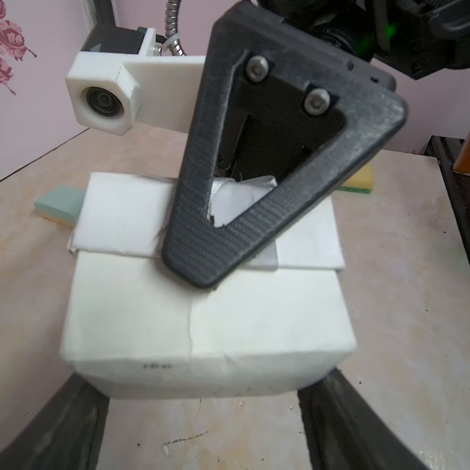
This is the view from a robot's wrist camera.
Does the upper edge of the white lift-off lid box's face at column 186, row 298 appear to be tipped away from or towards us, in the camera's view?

Away from us

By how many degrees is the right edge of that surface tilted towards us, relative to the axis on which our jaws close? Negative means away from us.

-3

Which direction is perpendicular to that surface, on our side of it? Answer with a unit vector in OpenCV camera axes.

x=0.15, y=-0.41, z=-0.90

